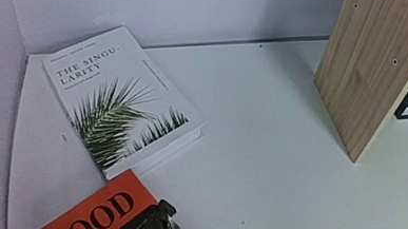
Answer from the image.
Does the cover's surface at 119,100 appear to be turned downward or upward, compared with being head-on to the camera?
Up.
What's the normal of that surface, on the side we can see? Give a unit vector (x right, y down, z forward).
[0.04, -0.61, -0.79]
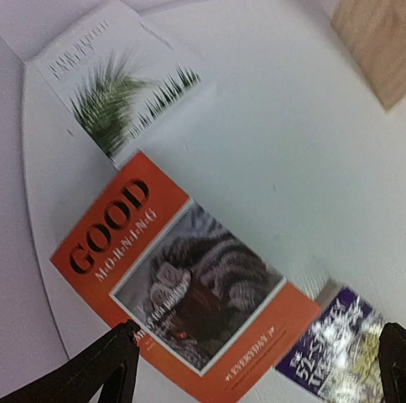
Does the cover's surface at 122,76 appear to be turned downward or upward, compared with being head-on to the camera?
Up.
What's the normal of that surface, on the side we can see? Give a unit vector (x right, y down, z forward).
[-0.09, -0.19, -0.98]
